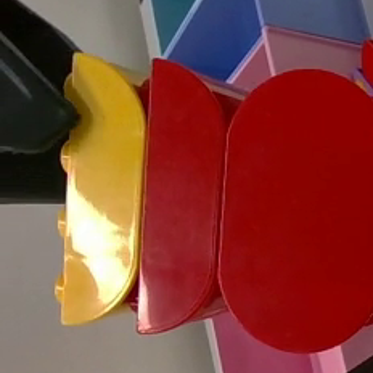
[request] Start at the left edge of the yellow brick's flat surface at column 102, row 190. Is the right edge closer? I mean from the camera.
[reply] yes
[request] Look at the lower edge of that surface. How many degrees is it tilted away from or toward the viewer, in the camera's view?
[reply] 1 degree toward the viewer
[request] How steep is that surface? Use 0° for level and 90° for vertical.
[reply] 34 degrees
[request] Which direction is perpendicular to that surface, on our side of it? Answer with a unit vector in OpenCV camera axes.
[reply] (-0.59, -0.03, -0.81)
